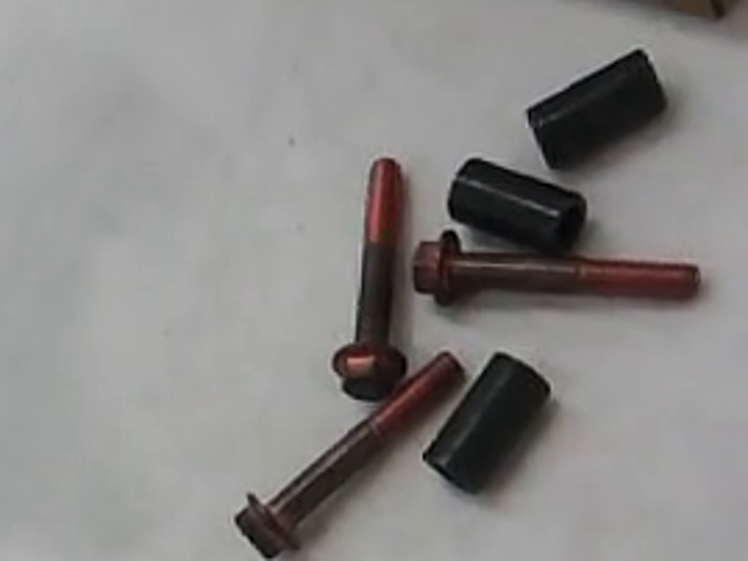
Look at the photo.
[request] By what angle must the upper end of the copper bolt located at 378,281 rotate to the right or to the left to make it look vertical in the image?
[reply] Turn it left by 6 degrees.
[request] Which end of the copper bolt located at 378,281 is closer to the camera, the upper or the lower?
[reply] Lower.
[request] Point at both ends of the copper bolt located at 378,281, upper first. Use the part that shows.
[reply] 390,159 and 366,399
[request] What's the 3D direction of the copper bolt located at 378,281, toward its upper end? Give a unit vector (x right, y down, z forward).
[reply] x=0.08, y=-0.81, z=0.58
